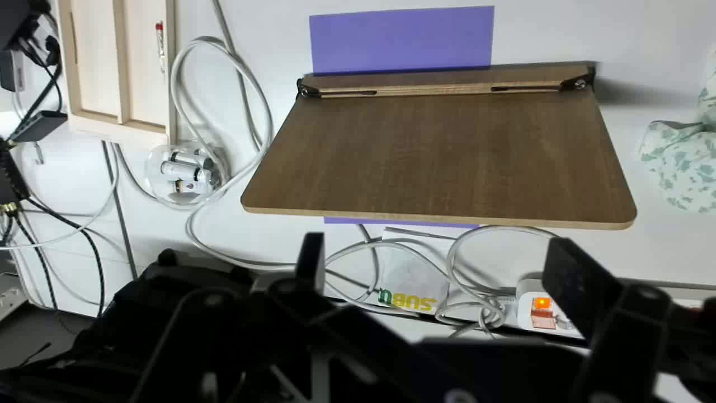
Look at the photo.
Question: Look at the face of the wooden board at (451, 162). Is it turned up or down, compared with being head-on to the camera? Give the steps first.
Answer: Normal (right, down, forward): [-0.15, -0.72, -0.68]
Result: Up.

